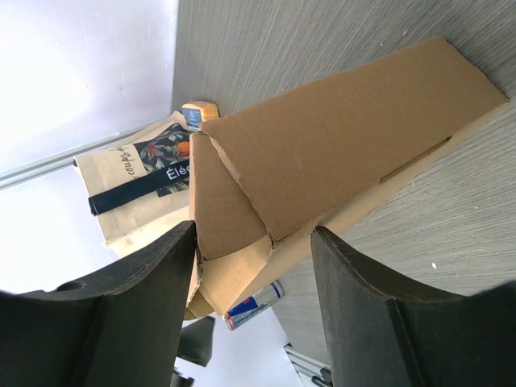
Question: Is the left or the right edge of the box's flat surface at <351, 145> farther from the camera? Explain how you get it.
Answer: Normal (right, down, forward): [0.15, -0.46, -0.88]
Result: the right edge

